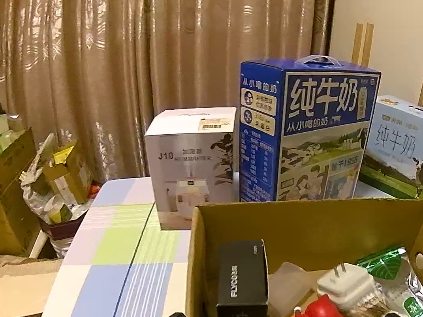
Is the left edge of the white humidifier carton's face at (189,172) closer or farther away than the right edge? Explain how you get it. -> Normal (right, down, forward): x=-0.10, y=0.42, z=-0.90
Result: Farther away
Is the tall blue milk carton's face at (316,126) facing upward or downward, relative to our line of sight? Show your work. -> Normal (right, down, forward): x=0.48, y=0.33, z=-0.81
Result: Down
